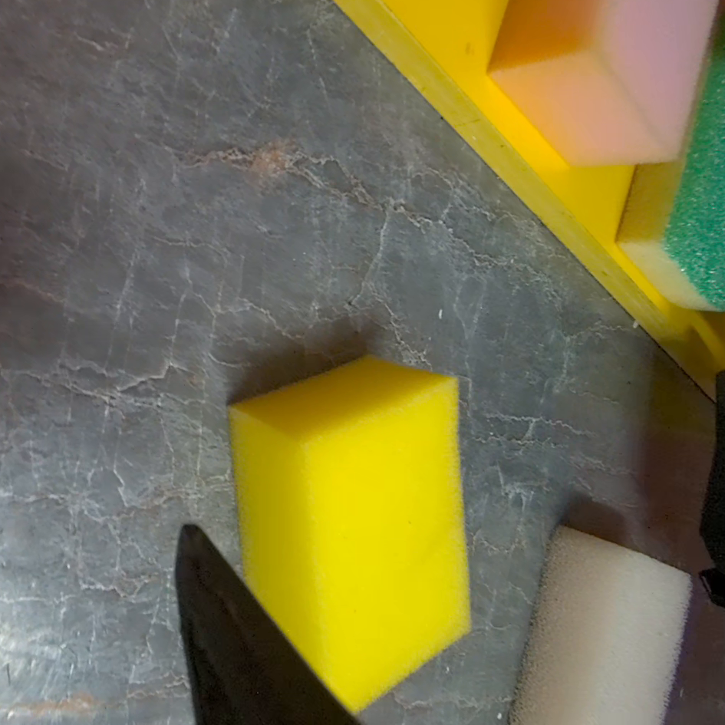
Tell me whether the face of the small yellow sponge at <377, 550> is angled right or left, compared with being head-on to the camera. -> Right
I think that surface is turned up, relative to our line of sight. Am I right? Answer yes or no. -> No
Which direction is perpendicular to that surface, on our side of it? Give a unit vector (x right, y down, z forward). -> x=0.81, y=0.16, z=-0.56
